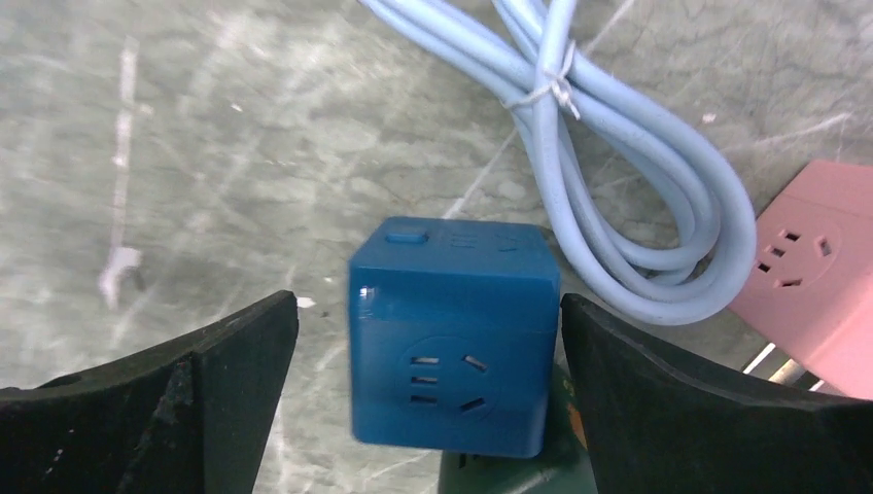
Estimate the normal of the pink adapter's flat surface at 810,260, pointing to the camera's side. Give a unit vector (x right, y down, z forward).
x=-0.83, y=-0.55, z=-0.08
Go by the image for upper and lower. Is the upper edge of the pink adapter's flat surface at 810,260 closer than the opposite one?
no
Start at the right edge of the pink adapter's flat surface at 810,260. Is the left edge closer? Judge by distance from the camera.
no
